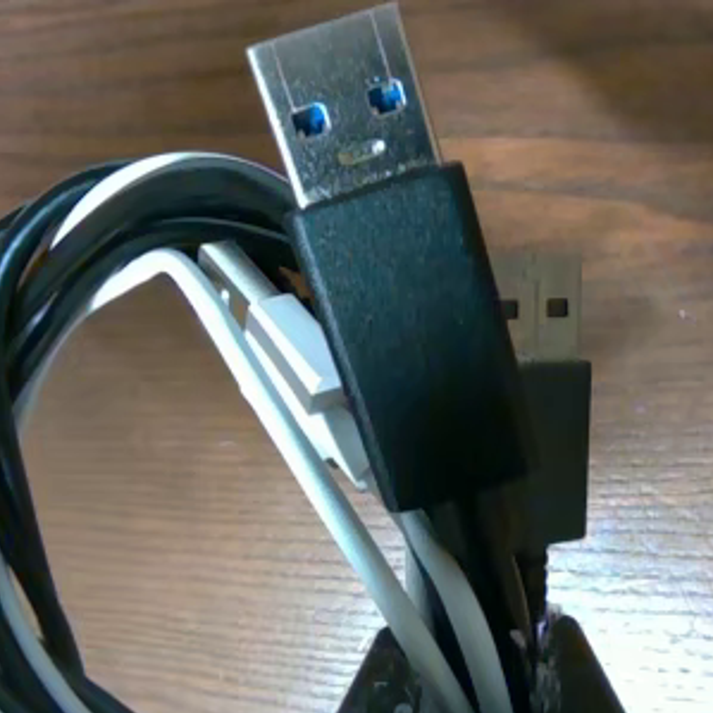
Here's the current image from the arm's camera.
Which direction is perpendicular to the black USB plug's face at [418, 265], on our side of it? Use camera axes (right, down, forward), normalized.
[-0.13, 0.01, -0.99]
